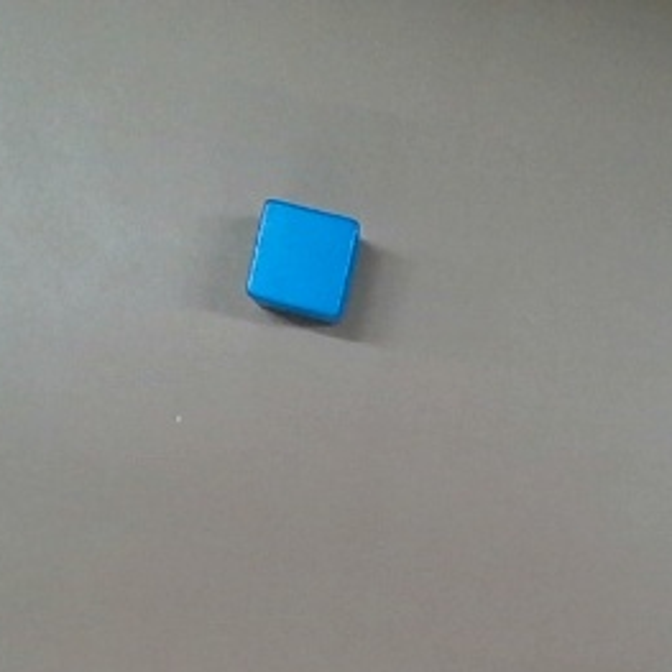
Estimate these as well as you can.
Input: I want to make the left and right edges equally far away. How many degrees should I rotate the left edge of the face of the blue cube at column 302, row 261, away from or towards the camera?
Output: Turn it towards the camera by 2 degrees.
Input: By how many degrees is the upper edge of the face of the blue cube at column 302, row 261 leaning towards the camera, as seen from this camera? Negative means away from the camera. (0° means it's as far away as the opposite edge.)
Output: -7
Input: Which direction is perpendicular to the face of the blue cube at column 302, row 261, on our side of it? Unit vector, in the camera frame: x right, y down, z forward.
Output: (0.00, -0.06, -1.00)
